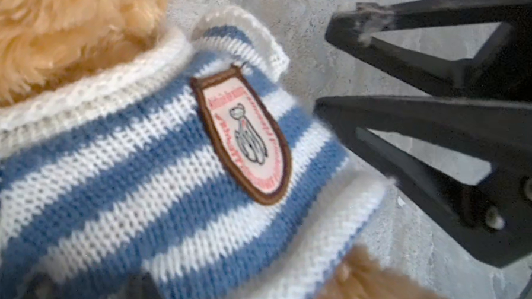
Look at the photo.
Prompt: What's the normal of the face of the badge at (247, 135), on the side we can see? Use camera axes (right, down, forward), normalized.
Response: (0.77, -0.35, -0.53)

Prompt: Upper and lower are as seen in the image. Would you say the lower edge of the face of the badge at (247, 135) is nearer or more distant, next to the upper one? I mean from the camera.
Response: Nearer

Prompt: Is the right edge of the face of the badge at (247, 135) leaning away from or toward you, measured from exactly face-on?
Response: Away

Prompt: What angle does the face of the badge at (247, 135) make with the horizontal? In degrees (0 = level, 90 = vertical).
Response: 16°

